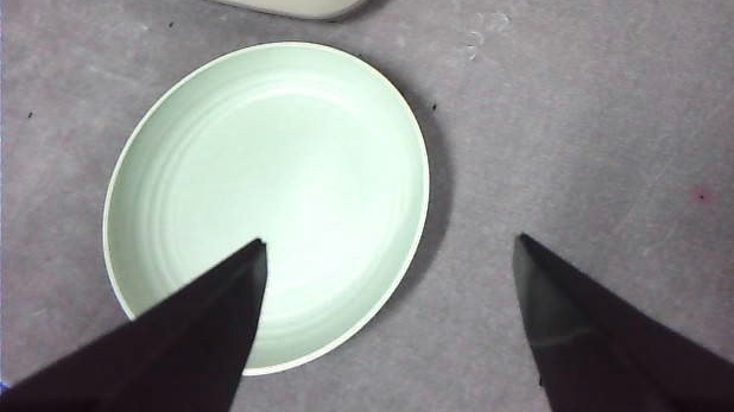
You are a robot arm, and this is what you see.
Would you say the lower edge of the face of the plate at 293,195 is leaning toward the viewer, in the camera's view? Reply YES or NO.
YES

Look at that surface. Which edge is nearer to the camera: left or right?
Right.

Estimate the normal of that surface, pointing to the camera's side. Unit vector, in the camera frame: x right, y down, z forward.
(-0.18, -0.27, -0.95)

